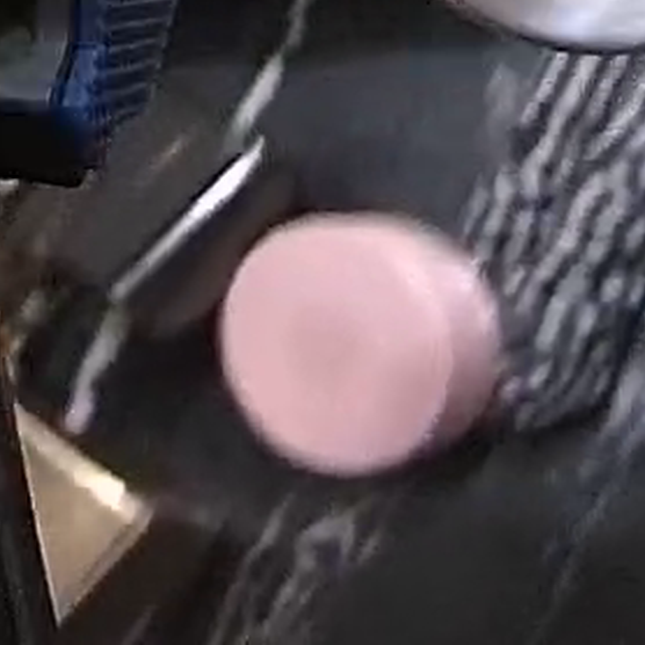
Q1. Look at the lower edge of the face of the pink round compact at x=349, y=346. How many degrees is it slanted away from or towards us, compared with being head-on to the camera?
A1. away from us by 5 deg

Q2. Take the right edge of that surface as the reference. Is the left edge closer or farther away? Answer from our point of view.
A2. farther away

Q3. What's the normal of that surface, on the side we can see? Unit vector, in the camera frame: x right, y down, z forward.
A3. x=-0.58, y=0.05, z=-0.81

